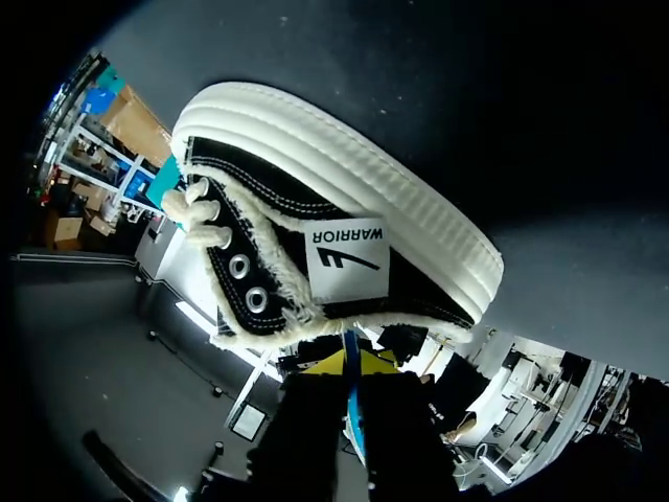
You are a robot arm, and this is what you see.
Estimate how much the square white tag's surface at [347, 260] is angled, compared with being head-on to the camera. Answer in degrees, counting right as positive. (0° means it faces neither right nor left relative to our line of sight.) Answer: 4
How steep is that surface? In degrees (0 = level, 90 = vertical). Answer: 77 degrees.
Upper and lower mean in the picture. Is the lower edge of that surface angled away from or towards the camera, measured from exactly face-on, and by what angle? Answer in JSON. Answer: {"direction": "away", "degrees": 8}
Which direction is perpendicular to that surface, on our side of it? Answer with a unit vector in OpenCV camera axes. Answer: (0.01, 0.09, -1.00)
